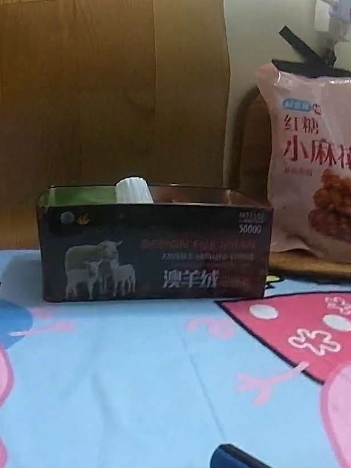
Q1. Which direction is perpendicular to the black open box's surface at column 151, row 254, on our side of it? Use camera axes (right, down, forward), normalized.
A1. (0.22, 0.24, -0.94)

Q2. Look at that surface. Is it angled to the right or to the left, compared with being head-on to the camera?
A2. To the right.

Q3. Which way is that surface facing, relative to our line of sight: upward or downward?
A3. Downward.

